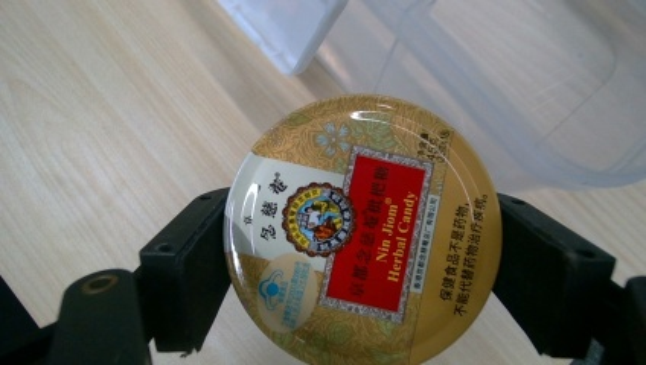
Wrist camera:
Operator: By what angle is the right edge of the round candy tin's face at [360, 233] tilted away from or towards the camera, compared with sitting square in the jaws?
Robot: 1° towards.
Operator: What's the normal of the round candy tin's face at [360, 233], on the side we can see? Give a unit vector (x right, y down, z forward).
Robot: [-0.01, -0.08, -1.00]
